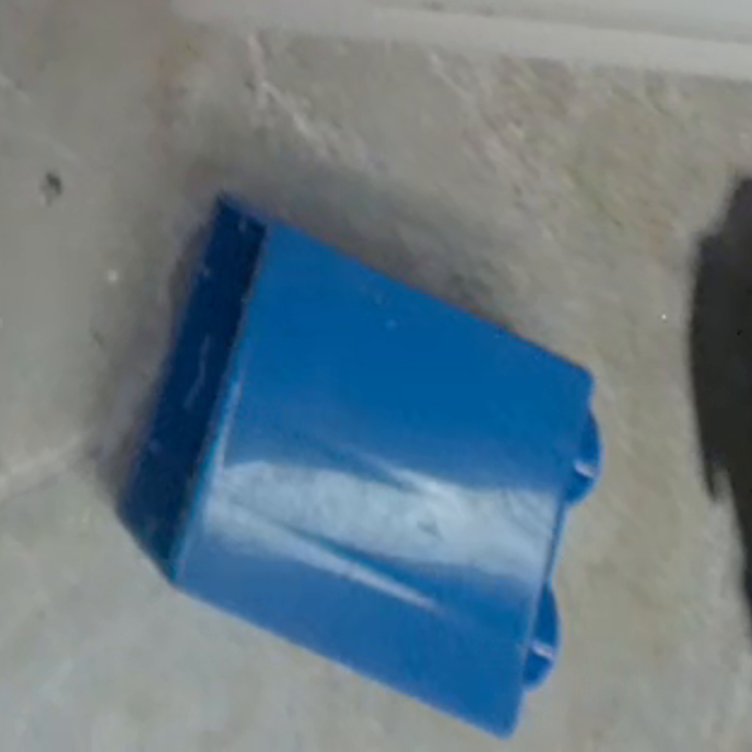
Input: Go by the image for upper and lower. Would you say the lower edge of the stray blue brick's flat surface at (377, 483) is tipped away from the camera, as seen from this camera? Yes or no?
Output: Yes
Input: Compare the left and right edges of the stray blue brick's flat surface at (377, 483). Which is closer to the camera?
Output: Left
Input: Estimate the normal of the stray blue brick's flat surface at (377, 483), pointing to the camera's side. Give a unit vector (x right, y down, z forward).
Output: x=0.42, y=0.22, z=-0.88
